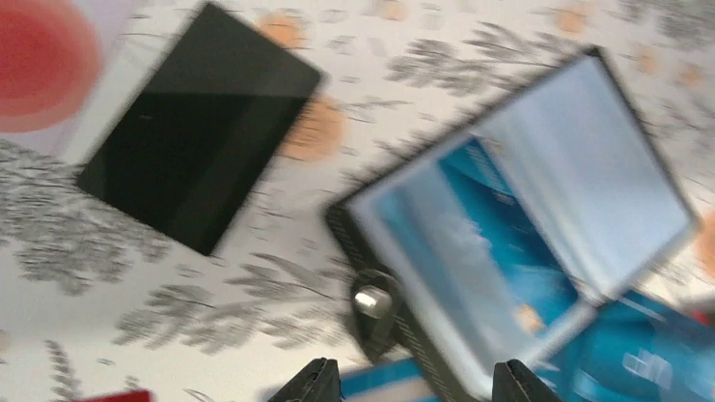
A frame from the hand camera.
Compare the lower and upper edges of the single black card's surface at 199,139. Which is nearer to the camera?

The lower edge

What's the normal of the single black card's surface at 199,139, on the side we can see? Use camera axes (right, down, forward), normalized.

(0.14, -0.14, -0.98)

